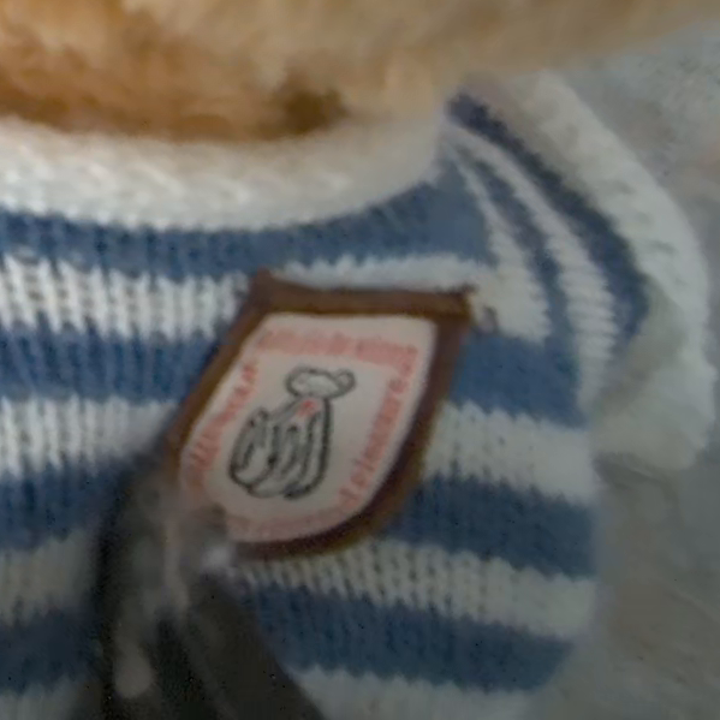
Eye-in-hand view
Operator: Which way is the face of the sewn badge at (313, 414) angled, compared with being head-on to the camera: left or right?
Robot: Right
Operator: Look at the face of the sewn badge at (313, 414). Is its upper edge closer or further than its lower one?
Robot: Closer
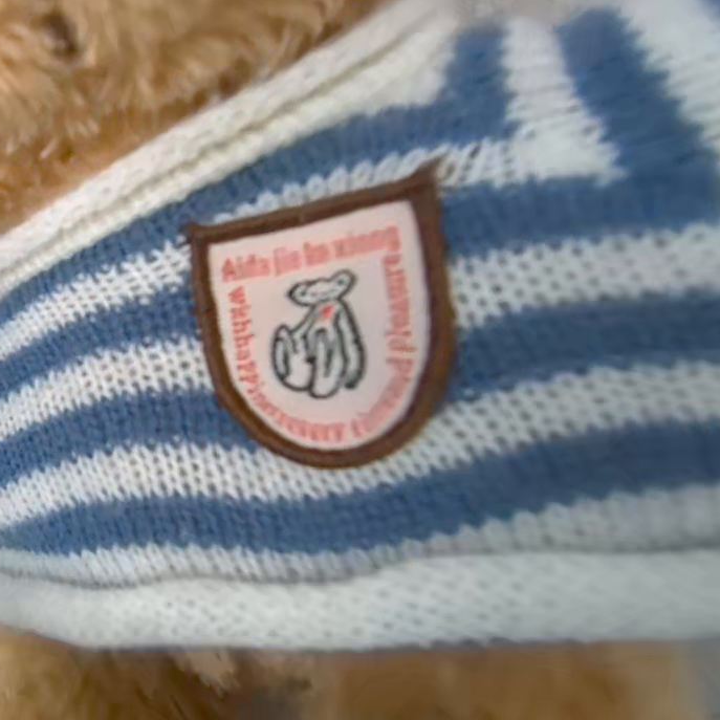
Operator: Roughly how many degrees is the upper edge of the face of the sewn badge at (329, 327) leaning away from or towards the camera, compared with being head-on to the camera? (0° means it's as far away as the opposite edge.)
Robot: Away from the camera by 3°
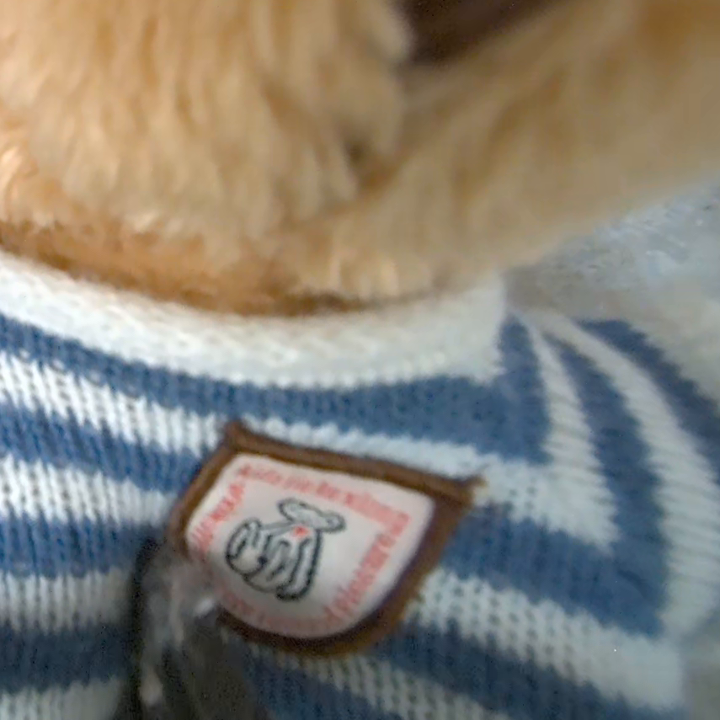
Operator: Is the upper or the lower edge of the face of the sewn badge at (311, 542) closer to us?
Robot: The upper edge
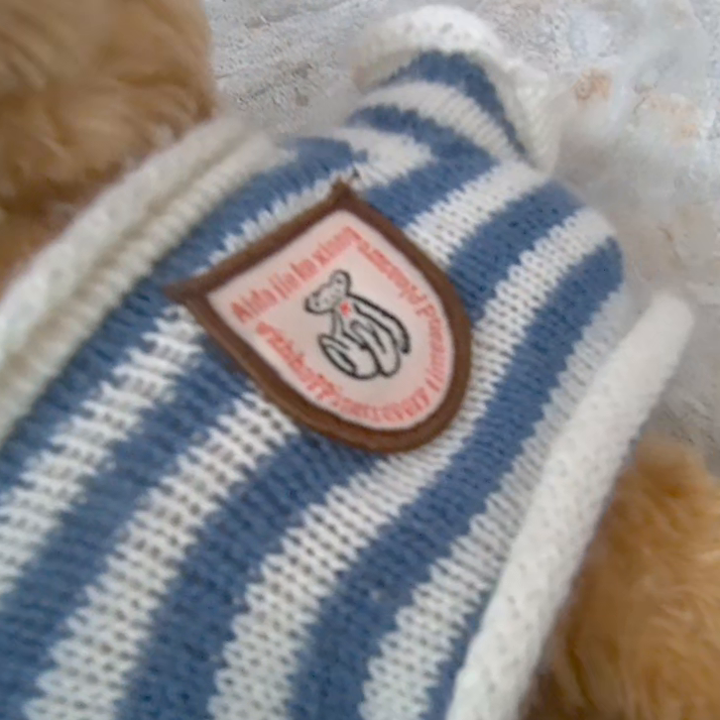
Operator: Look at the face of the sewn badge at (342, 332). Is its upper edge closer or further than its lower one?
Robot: Further
